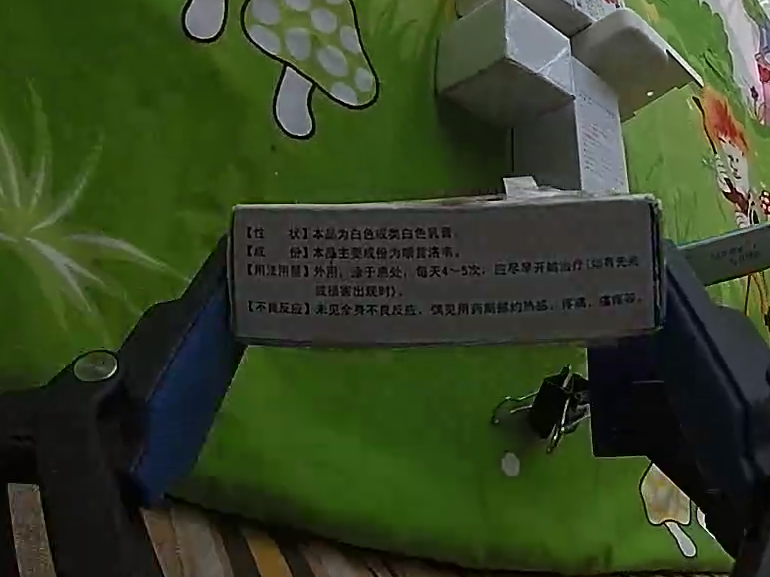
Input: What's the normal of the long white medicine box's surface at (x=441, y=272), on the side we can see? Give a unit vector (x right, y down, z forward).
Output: (-0.13, 0.01, -0.99)
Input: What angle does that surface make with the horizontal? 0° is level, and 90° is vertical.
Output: 48°
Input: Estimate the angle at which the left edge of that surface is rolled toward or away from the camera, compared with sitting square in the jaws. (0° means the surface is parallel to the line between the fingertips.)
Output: 3° away
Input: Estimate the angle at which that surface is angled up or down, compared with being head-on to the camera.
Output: 1° up
